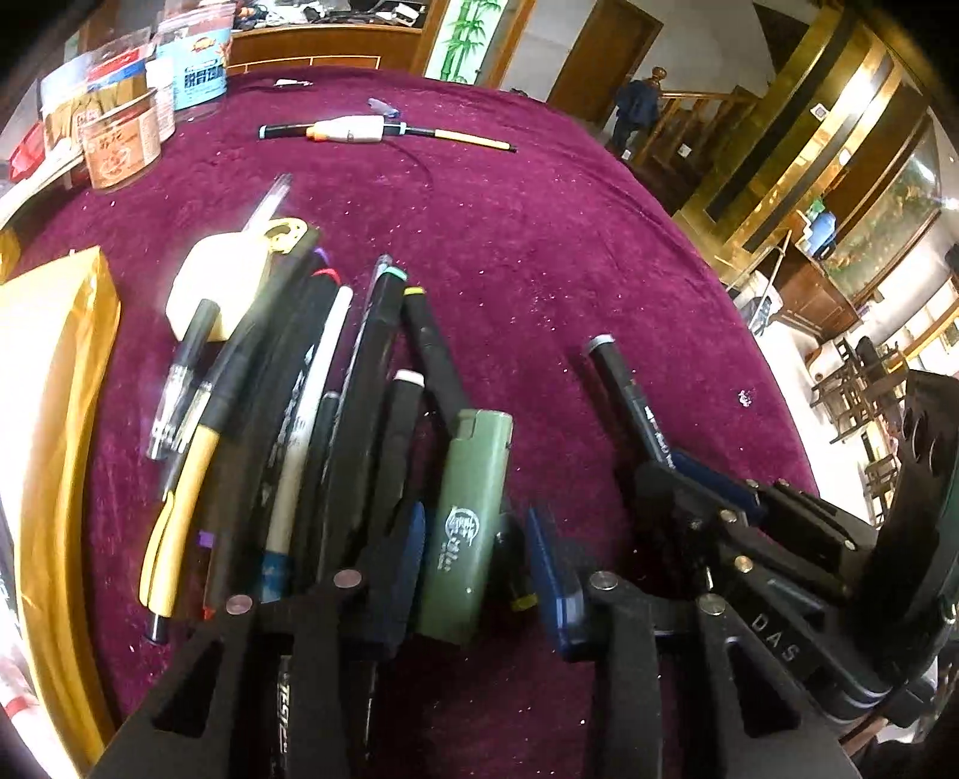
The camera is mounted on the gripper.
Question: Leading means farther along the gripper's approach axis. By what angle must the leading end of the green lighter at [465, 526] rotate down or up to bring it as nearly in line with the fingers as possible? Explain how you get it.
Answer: Ends: upper [487, 409]; lower [442, 641]
Axis, lower to upper (right, down, forward): [0.18, -0.90, 0.40]
Fingers: [-0.03, -0.20, 0.98]
Result: turn it 55° down

